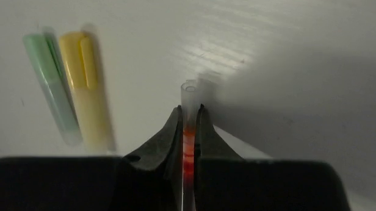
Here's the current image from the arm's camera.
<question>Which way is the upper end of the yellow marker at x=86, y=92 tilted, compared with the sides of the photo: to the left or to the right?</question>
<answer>left</answer>
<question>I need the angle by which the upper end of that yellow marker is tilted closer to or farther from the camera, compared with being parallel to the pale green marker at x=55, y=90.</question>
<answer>closer by 7 degrees</answer>
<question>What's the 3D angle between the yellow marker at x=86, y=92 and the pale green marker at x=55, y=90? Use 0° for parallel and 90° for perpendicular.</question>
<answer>7 degrees</answer>
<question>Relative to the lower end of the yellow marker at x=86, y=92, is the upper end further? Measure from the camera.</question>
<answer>no</answer>
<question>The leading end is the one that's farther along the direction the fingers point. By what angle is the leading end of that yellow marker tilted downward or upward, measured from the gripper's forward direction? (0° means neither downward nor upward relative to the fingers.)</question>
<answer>up by 69 degrees</answer>
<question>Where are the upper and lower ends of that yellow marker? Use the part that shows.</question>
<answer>x=72, y=32 and x=100, y=151</answer>
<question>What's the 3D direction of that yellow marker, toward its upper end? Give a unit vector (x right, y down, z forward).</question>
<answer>(-0.01, -0.83, -0.56)</answer>
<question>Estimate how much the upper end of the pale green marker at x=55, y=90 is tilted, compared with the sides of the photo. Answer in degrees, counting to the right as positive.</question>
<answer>-19</answer>
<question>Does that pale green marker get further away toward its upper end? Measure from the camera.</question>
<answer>no</answer>
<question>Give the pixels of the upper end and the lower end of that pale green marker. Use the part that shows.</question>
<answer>x=35, y=33 and x=73, y=144</answer>
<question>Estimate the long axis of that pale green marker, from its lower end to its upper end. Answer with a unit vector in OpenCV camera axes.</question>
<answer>(-0.09, -0.87, -0.48)</answer>
